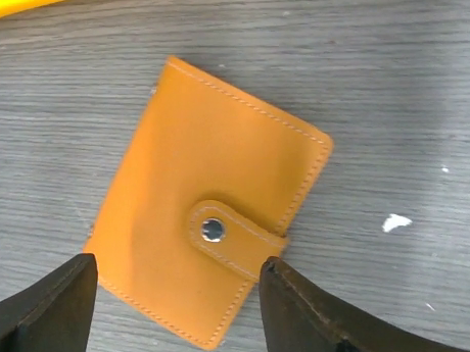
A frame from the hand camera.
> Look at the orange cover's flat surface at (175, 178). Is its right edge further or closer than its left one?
closer
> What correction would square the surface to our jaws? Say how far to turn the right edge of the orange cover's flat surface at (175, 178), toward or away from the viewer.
turn it 18° away from the viewer
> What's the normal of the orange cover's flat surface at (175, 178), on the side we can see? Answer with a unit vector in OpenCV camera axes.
(-0.19, 0.06, -0.98)
